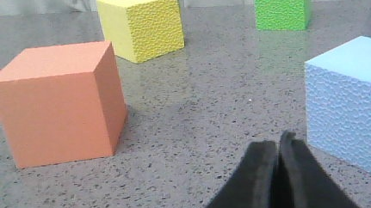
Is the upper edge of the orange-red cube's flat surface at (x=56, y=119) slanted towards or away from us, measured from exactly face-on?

Towards us

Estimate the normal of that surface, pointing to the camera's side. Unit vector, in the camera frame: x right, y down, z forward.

(0.00, 0.45, -0.89)

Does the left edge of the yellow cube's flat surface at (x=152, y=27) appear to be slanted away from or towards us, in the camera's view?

Towards us

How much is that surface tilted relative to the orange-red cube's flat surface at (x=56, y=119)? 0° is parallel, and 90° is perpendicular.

36°

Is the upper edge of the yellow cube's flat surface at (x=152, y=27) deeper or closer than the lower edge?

Closer

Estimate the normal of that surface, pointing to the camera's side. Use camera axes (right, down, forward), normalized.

(0.58, 0.29, -0.76)

